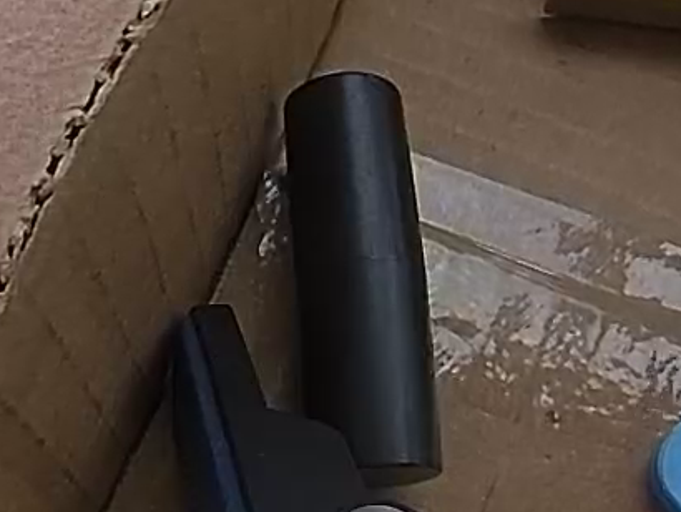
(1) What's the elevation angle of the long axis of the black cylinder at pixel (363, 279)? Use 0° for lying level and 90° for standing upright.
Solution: 4 deg
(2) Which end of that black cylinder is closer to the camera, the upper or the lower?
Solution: the lower end
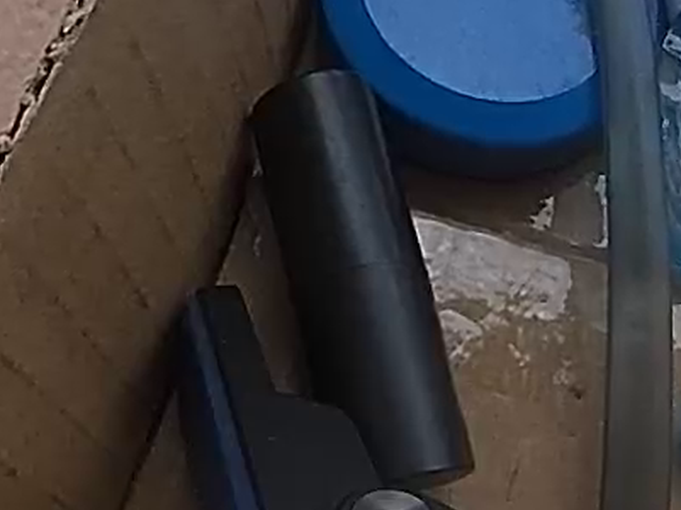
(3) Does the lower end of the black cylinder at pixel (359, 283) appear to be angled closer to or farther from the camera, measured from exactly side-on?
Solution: closer to the camera
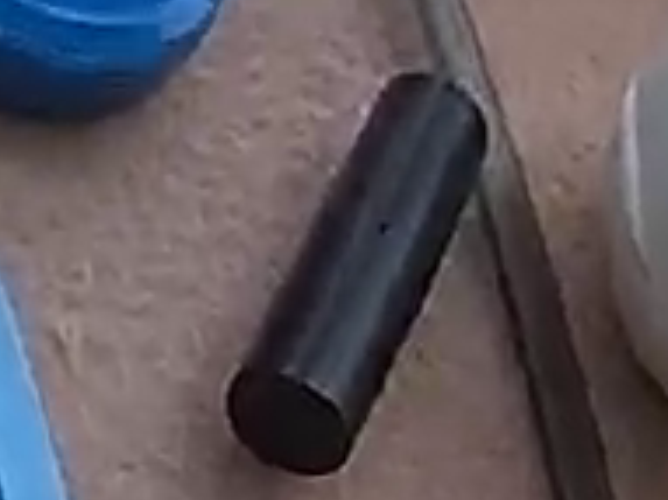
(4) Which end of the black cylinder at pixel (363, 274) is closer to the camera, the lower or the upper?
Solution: the lower end
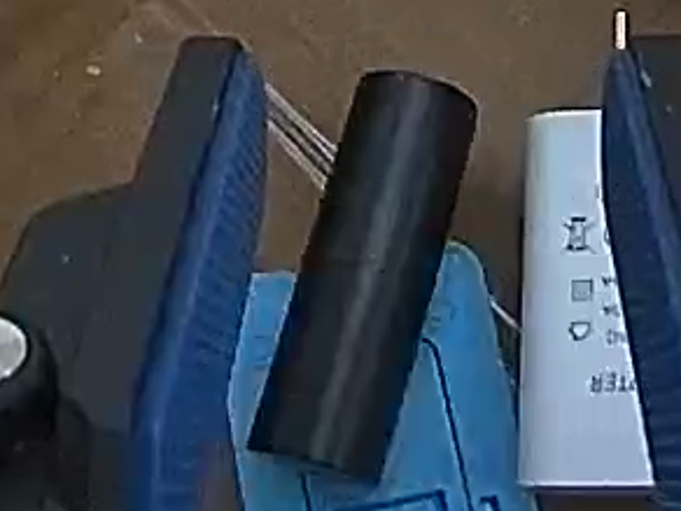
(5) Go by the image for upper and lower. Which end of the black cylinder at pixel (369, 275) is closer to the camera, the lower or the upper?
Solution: the lower end
